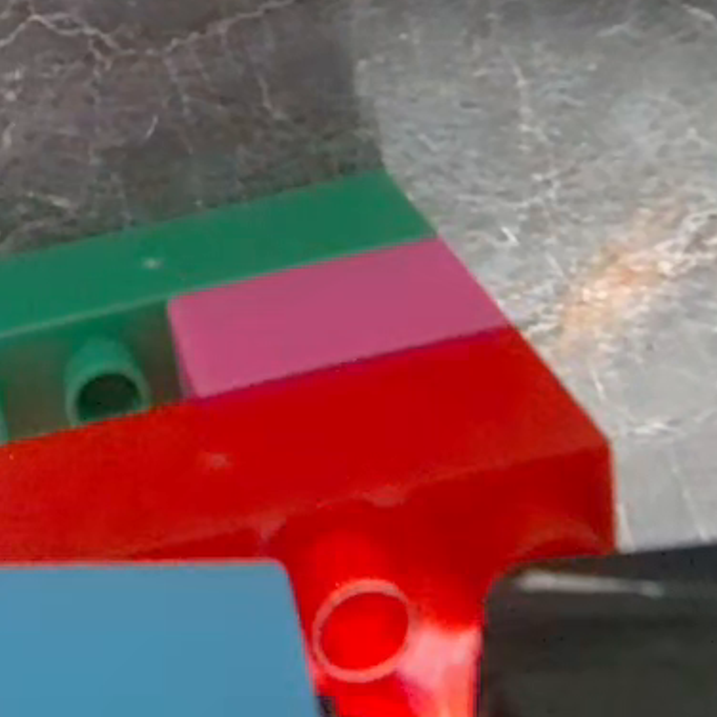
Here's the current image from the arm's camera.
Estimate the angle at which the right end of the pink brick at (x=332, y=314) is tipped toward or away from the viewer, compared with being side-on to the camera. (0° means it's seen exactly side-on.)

away by 14 deg

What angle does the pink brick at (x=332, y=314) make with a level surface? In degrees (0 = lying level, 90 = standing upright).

2 deg

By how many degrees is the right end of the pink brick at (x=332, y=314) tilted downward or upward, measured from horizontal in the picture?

up by 13 deg

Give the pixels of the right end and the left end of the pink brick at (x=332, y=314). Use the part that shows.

(x=496, y=275) and (x=175, y=352)

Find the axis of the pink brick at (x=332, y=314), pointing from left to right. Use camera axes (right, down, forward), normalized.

(0.94, -0.23, 0.25)

